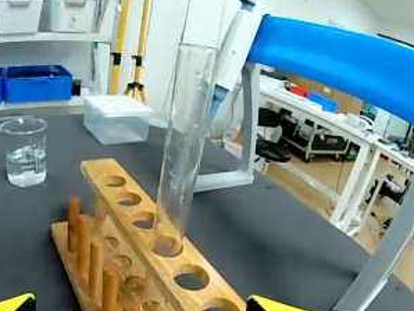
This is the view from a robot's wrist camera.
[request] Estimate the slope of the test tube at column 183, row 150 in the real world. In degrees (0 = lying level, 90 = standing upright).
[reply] 89 deg
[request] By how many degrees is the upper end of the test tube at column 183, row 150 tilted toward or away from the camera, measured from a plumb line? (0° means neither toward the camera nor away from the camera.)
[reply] Away from the camera by 1 deg
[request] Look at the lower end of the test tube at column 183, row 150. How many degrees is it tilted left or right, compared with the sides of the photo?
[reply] Left by 10 deg
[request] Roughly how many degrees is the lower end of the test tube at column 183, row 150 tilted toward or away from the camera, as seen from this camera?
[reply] Away from the camera by 23 deg
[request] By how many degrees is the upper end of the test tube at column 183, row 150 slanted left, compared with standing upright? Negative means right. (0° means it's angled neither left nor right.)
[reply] 0
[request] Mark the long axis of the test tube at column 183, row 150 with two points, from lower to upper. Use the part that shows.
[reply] column 163, row 255 and column 200, row 46
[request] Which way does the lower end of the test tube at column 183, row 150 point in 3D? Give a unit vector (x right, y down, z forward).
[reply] (-0.20, 0.92, 0.34)
